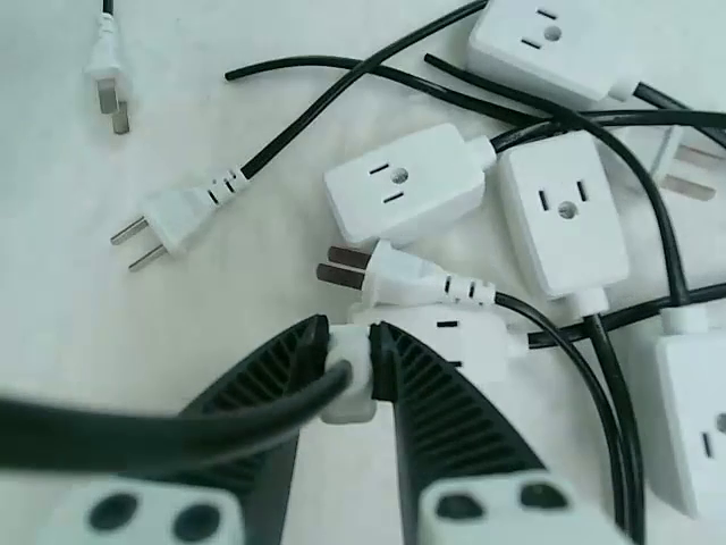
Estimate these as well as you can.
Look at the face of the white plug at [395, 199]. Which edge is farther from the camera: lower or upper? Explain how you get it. Normal (right, down, forward): x=-0.13, y=-0.26, z=-0.96
Result: Upper
